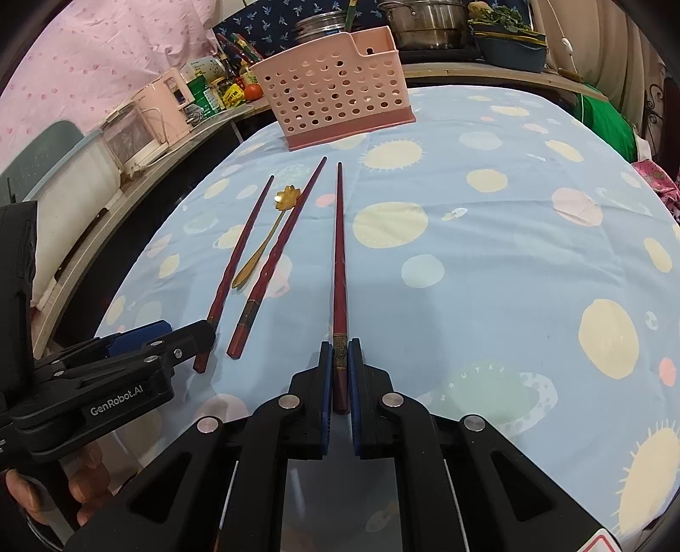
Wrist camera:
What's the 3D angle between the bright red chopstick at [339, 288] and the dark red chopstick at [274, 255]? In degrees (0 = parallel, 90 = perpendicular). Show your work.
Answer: Ends: upper [339, 162]; lower [340, 414]
Axis, lower to upper (right, down, forward): x=0.00, y=-0.73, z=0.68
Other ends: upper [325, 157]; lower [231, 357]
Other axis, lower to upper: x=0.19, y=-0.77, z=0.61
Result: 12°
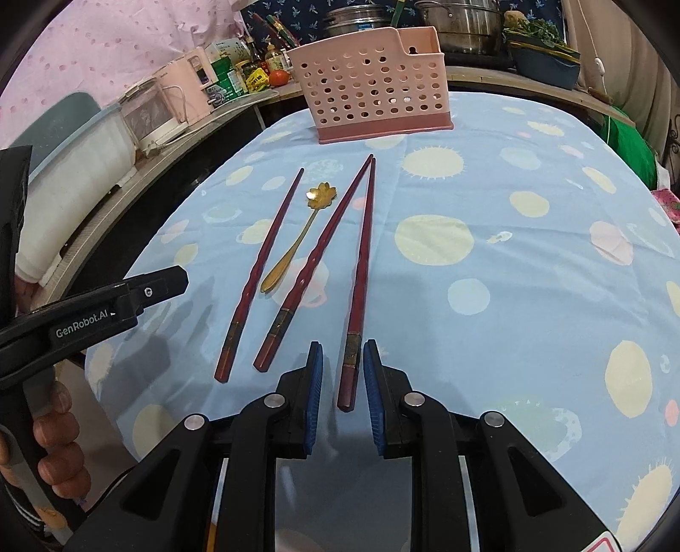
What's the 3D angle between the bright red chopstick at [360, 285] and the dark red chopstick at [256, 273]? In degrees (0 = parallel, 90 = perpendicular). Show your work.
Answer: Ends: upper [373, 158]; lower [344, 411]
Axis, lower to upper (right, down, forward): x=0.14, y=-0.77, z=0.62
Other ends: upper [303, 168]; lower [219, 381]
Other axis, lower to upper: x=0.12, y=-0.77, z=0.62
Result: 1°
